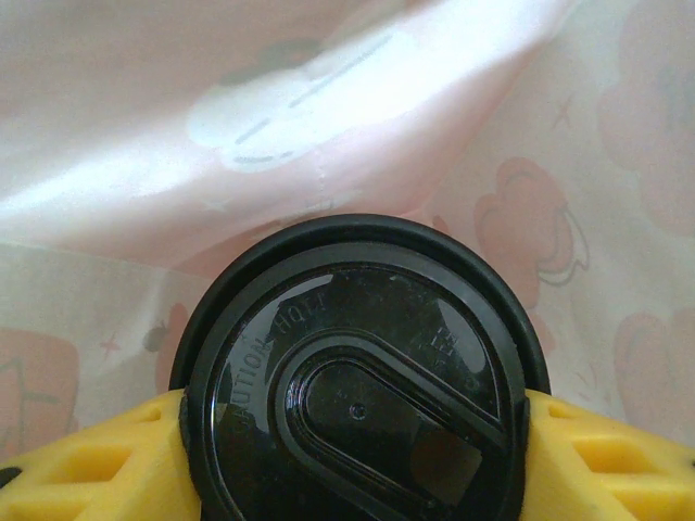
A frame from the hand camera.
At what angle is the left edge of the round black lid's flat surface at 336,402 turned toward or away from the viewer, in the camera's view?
away by 2°
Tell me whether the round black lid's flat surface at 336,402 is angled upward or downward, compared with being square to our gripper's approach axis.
up
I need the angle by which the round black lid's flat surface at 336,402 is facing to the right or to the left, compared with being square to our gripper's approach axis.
right by 1°
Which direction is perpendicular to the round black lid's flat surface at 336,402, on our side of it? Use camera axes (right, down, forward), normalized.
[-0.01, -0.20, -0.98]
